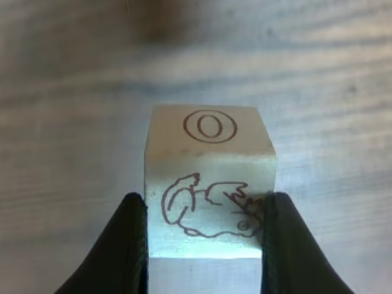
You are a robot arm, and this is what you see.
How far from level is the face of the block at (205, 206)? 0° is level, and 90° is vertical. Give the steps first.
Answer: Normal (right, down, forward): (0.04, 0.41, -0.91)
Up: (0.05, 0.49, -0.87)
Result: 5°
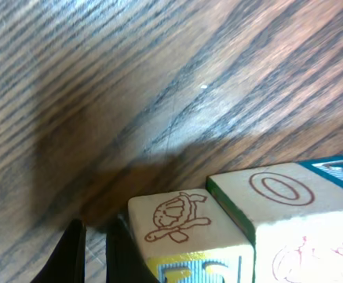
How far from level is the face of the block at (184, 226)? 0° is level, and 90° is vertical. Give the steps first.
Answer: Normal (right, down, forward): (-0.01, -0.91, -0.41)
Up: (0.27, 0.32, -0.91)
Result: 86°
